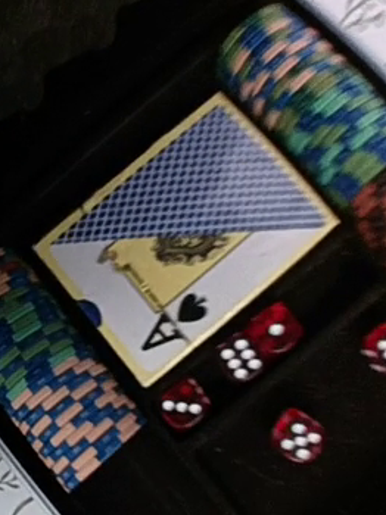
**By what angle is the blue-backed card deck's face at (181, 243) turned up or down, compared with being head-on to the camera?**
10 deg up

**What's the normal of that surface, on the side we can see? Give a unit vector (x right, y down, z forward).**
(0.02, -0.14, -0.99)

